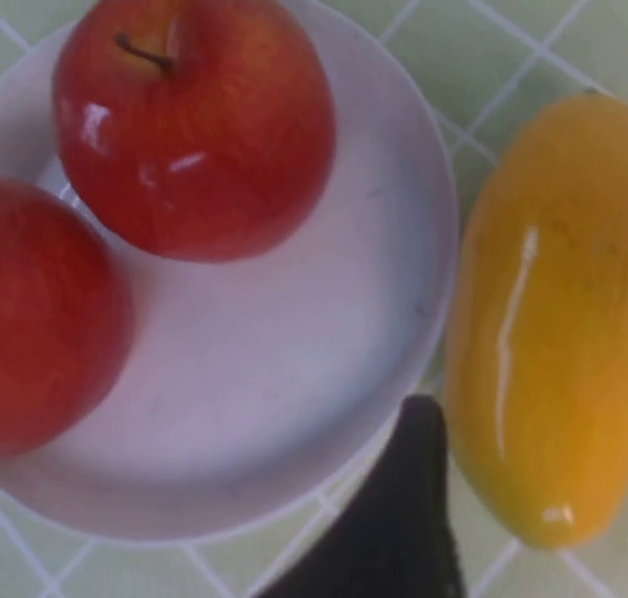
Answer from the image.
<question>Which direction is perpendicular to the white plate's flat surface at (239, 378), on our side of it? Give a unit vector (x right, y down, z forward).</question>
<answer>x=-0.27, y=-0.28, z=-0.92</answer>
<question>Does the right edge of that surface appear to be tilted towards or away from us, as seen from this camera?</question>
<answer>towards</answer>
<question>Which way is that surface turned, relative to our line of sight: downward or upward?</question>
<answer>up</answer>
